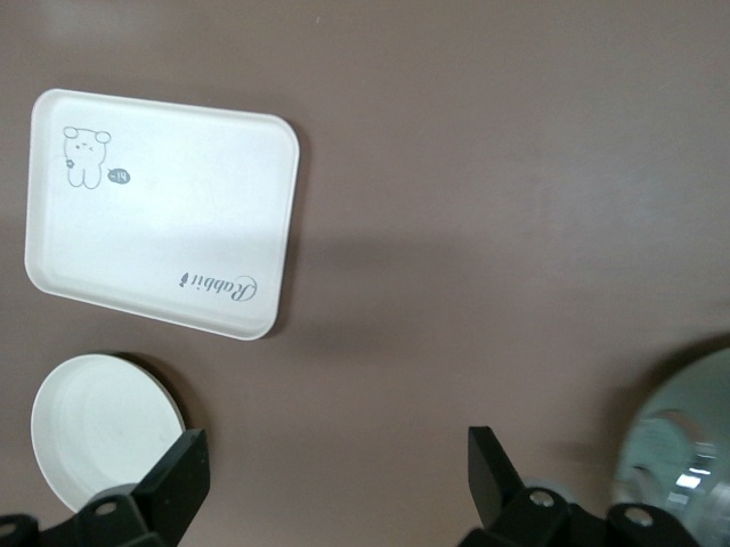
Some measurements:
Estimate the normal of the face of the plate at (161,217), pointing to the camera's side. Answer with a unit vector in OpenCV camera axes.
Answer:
(-0.23, 0.10, -0.97)
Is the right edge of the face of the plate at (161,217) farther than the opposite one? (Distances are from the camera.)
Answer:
No.
